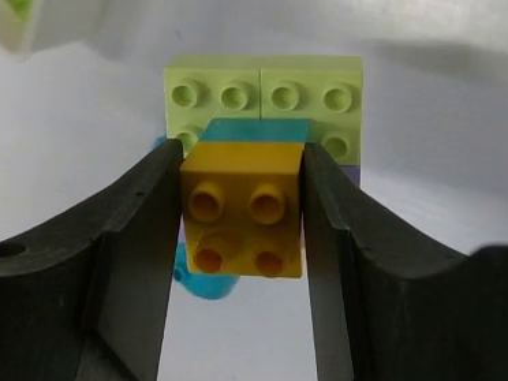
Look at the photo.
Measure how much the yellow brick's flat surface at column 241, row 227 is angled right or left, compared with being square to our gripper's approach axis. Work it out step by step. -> Normal (right, down, forward): (-0.14, 0.47, -0.87)
Fingers: (0.02, -0.88, 0.48)
Result: left by 8°
